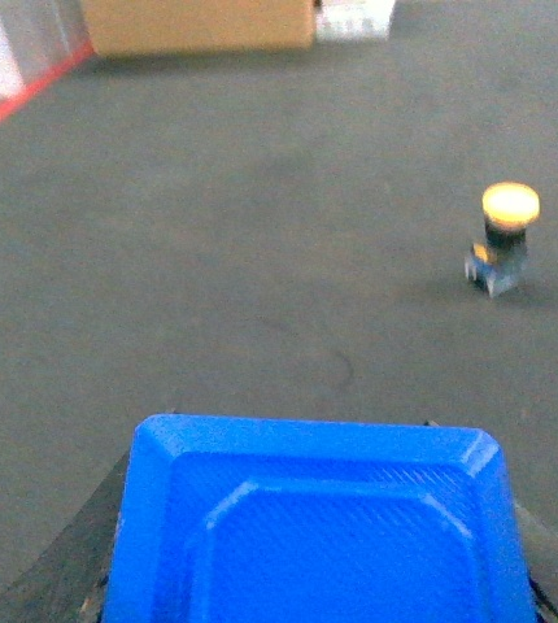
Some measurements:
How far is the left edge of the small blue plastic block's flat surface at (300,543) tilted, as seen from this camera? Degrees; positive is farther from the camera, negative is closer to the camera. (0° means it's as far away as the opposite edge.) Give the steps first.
Normal (right, down, forward): x=0.07, y=-0.42, z=-0.90
Result: -6
